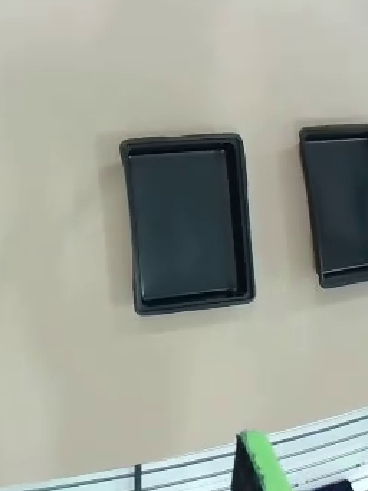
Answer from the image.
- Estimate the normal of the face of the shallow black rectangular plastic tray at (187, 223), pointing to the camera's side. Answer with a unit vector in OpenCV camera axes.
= [0.24, 0.03, -0.97]
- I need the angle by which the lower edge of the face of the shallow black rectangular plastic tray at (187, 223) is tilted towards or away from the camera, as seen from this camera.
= 0 deg.
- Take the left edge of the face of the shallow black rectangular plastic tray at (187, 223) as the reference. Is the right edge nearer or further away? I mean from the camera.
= Further away.
